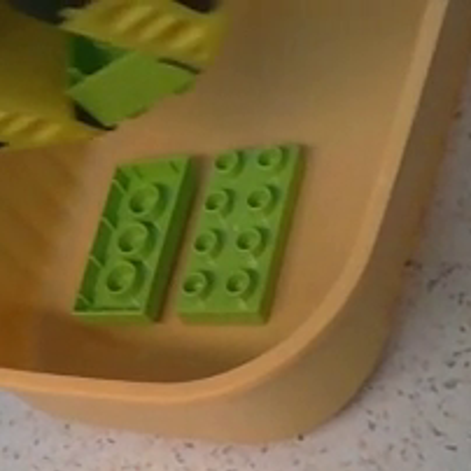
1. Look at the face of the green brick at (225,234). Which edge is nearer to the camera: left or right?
Right.
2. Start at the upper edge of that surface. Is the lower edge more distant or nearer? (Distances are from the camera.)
Nearer.
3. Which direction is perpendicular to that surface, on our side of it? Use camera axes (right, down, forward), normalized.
x=-0.42, y=-0.54, z=-0.73
